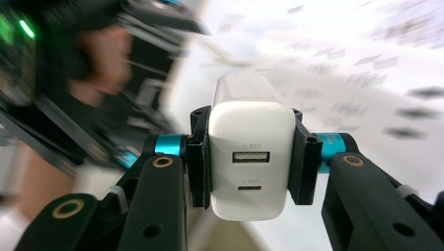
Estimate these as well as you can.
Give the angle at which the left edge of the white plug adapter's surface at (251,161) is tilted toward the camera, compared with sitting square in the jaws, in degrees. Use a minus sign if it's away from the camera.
-1
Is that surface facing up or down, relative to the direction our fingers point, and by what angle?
Down by 2 degrees.
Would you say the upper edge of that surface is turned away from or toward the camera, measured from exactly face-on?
Toward the camera.
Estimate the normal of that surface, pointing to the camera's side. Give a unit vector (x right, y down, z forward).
(-0.01, 0.33, -0.94)
